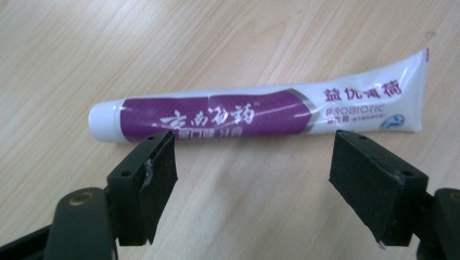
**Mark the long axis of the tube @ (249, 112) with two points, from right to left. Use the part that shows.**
(429, 100) and (88, 124)

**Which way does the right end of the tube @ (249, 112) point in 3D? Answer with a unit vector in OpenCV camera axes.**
[0.99, -0.06, -0.13]

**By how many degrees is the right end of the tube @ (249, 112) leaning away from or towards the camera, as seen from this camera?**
towards by 4°

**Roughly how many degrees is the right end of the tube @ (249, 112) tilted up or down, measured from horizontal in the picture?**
up by 4°

